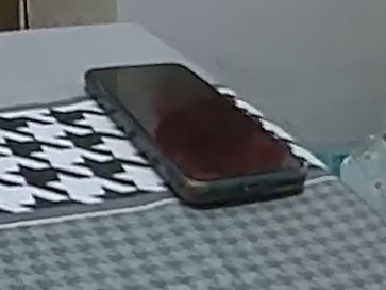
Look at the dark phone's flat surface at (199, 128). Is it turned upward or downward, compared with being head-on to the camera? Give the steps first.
Normal (right, down, forward): (0.10, -0.89, -0.44)
Result: Upward.
